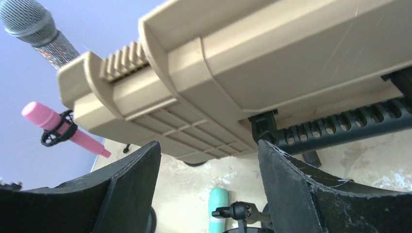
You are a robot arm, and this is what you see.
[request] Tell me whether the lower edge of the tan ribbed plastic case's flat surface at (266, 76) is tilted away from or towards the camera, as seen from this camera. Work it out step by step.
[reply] Normal (right, down, forward): (0.11, 0.88, -0.46)
Result: Away from the camera.
